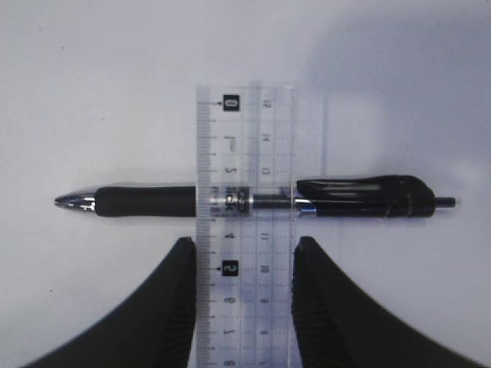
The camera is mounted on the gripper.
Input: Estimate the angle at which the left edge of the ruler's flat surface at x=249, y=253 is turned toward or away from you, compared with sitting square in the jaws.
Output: Toward me by 6°.
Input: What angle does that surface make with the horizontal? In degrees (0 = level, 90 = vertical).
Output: 8°.
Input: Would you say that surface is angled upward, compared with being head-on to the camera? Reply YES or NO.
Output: NO
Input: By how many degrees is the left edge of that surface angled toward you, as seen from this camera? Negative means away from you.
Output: 8
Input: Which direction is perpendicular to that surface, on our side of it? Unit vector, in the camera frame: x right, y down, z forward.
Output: x=0.12, y=0.10, z=-0.99
